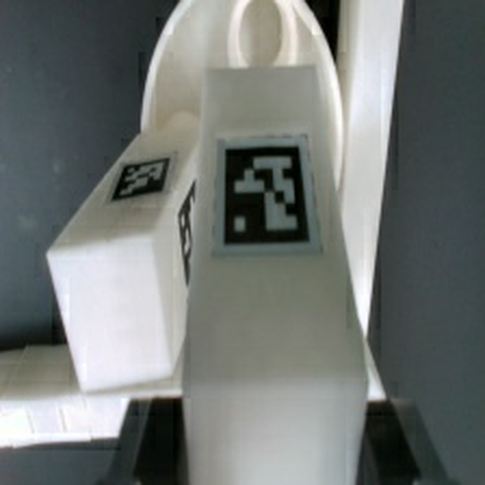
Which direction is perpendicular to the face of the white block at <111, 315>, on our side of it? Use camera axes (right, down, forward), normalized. x=0.05, y=0.47, z=-0.88
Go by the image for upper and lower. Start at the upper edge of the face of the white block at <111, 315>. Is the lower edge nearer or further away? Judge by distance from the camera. further away
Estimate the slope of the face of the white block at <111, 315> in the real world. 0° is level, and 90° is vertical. 1°
